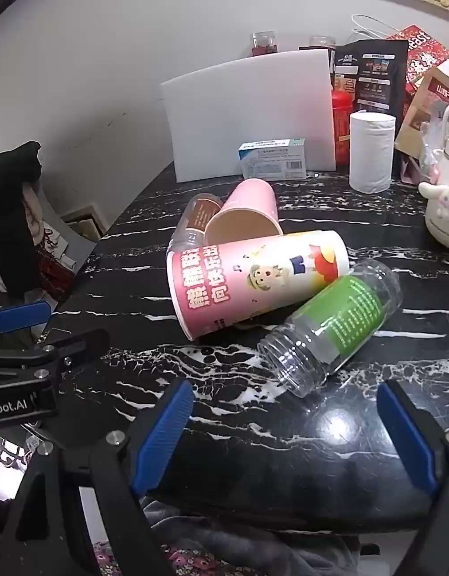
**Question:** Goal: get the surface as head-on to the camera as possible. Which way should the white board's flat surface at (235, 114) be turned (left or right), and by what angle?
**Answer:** turn it right by 23 deg

